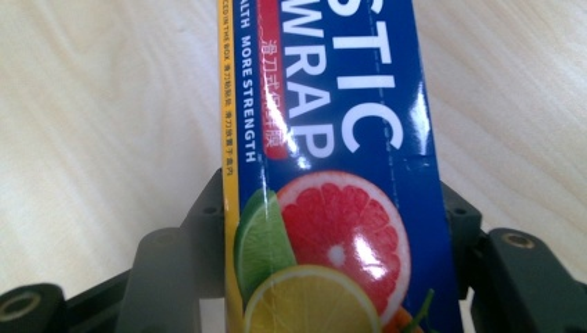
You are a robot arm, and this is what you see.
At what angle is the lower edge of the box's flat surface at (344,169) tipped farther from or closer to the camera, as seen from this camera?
9 degrees closer to the camera.
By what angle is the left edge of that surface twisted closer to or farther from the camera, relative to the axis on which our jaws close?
3 degrees closer to the camera.
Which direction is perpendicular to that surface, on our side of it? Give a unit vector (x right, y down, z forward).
(0.07, -0.17, -0.98)
